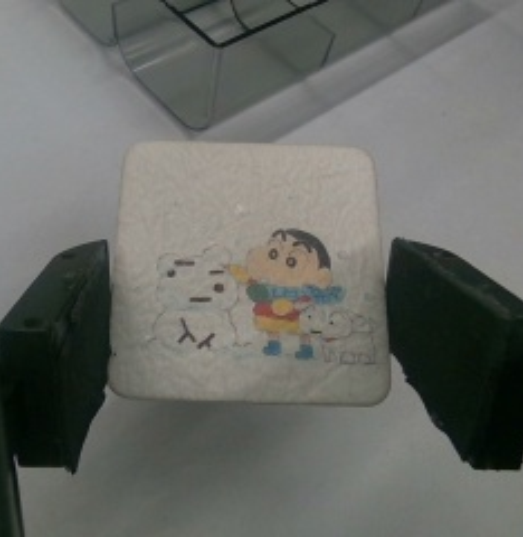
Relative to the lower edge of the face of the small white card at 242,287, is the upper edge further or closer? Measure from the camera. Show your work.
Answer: Normal (right, down, forward): x=0.12, y=-0.27, z=-0.96
Result: Further
